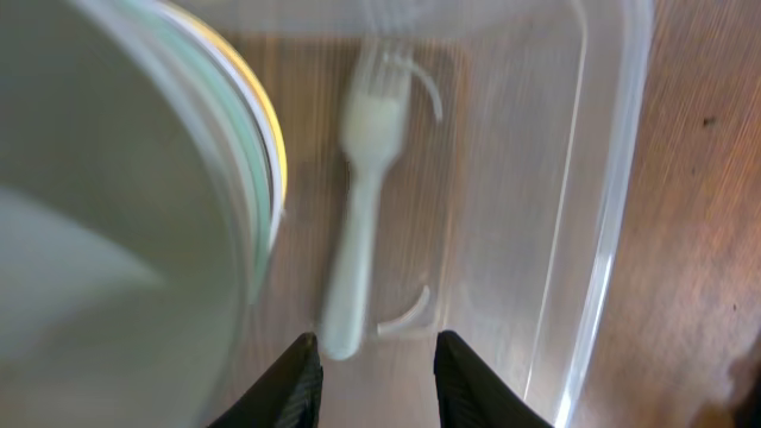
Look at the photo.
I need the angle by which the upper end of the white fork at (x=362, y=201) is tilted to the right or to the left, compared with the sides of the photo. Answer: 8° right.
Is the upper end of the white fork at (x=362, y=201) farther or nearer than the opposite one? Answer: Nearer.
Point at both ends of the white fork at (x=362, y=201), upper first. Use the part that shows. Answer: (x=386, y=39) and (x=339, y=360)
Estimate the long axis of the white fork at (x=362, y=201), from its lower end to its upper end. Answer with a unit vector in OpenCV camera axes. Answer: (0.15, -0.93, -0.33)
